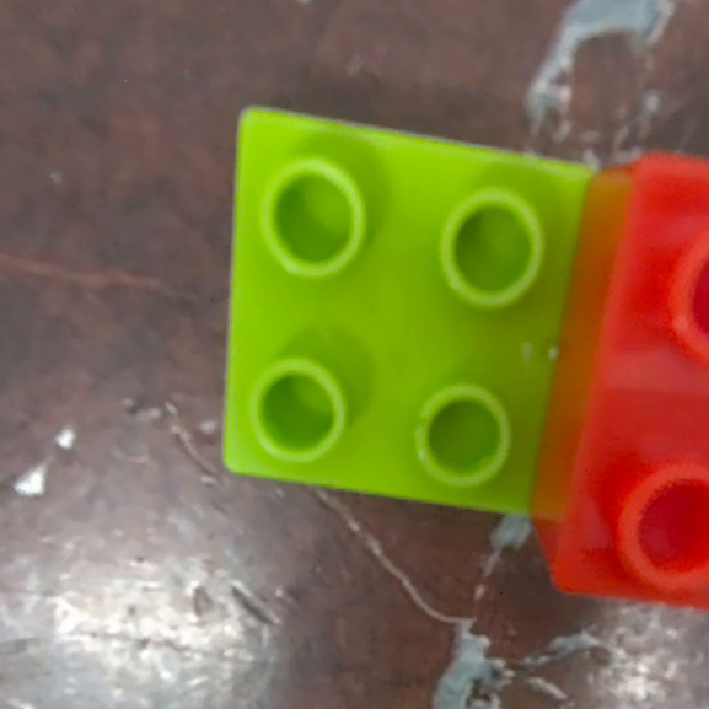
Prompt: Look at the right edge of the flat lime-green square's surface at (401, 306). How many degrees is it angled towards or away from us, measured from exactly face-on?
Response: 4 deg towards

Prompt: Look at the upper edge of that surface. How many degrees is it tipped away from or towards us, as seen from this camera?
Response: 6 deg towards

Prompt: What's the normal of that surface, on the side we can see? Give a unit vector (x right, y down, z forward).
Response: (-0.12, 0.15, -0.98)

